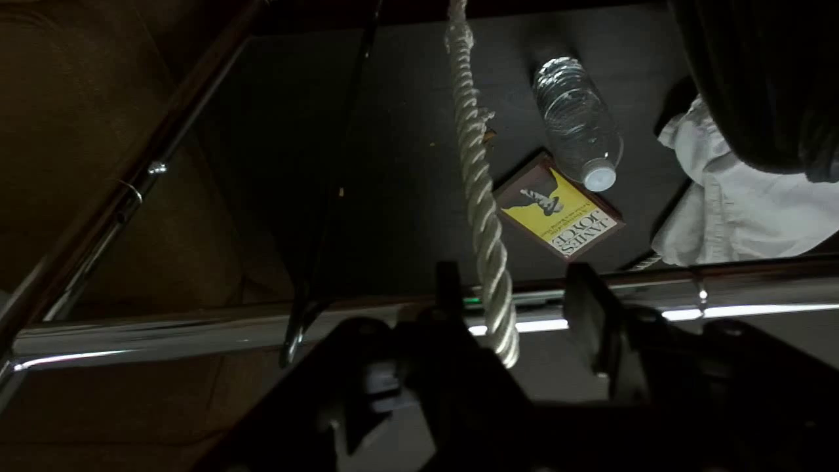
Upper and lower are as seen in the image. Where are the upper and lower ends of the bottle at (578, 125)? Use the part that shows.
(551, 59) and (604, 190)
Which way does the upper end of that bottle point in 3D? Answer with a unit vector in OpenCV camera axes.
(-0.04, -0.76, 0.64)
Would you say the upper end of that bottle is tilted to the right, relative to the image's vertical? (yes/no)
no
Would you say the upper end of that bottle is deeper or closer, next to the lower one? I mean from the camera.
deeper
